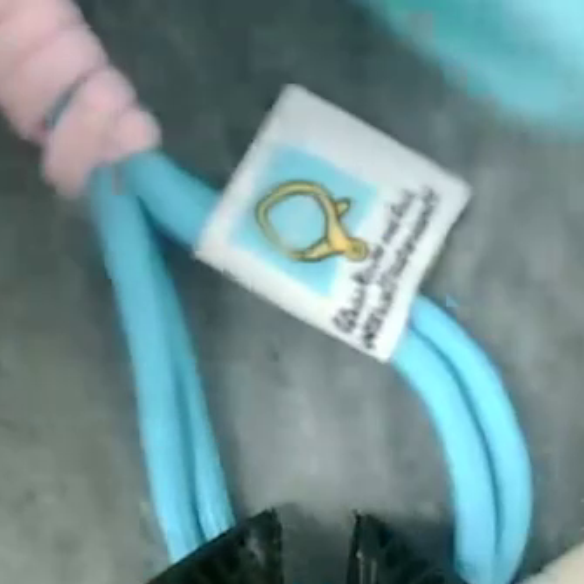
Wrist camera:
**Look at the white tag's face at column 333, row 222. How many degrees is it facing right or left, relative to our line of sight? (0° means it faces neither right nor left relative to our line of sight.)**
Right by 5 degrees

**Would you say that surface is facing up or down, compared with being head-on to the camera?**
Up

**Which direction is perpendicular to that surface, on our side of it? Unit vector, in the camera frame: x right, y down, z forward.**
(0.03, -0.08, -1.00)

